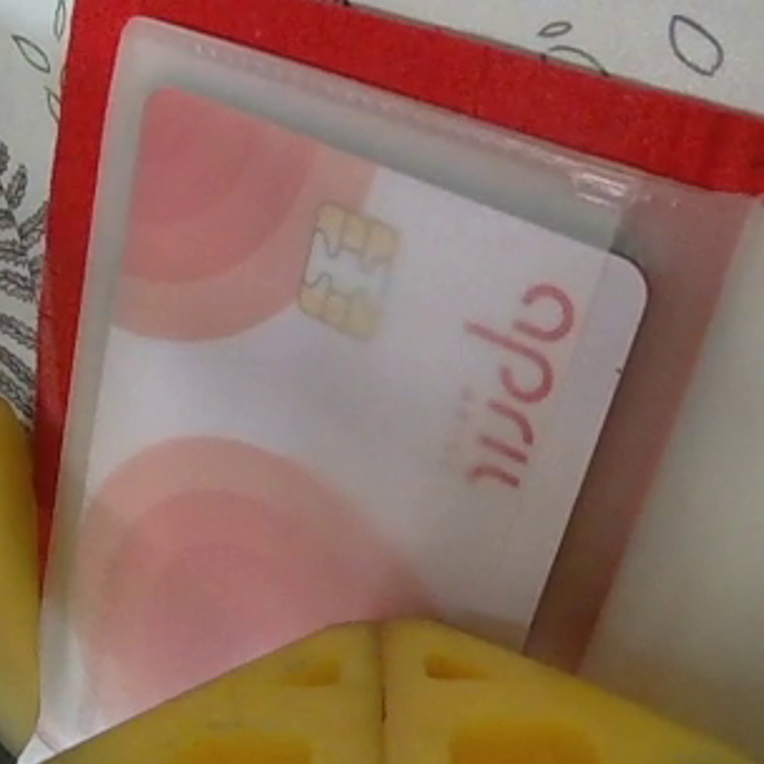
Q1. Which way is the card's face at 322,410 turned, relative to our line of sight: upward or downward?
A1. Downward

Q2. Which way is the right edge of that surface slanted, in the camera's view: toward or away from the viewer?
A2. Toward the viewer

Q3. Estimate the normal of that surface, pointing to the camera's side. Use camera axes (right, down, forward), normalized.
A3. [-0.52, 0.25, -0.82]

